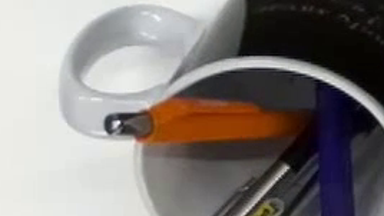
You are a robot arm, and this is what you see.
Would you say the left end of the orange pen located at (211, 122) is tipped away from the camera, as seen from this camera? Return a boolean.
False
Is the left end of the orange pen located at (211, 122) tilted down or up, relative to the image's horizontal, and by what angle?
1° up
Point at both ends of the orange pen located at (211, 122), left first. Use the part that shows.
(105, 121) and (310, 123)
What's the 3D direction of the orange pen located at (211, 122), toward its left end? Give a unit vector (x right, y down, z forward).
(-0.71, -0.02, -0.71)
